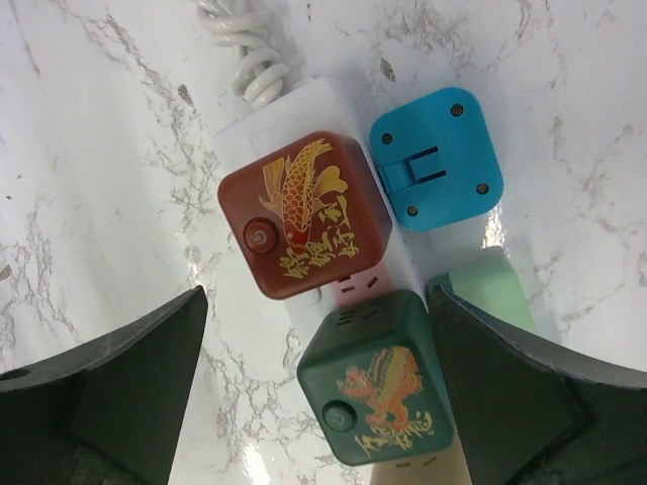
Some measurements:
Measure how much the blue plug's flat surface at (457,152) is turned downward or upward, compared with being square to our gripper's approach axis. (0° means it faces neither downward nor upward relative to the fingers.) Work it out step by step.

Normal (right, down, forward): x=-0.33, y=0.27, z=-0.90
Fingers: x=-0.01, y=-0.76, z=0.65
Result: 33° up.

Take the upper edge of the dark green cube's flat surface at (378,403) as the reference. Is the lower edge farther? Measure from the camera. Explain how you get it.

Normal (right, down, forward): x=-0.25, y=0.22, z=-0.94
Result: Yes.

